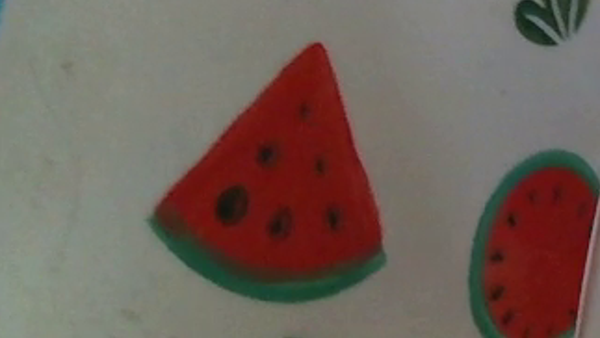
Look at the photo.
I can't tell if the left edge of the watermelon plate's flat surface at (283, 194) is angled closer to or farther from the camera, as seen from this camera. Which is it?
Closer to the camera.
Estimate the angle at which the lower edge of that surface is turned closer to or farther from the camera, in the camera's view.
5 deg farther from the camera.
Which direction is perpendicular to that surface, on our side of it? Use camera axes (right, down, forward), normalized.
x=0.48, y=0.04, z=-0.88
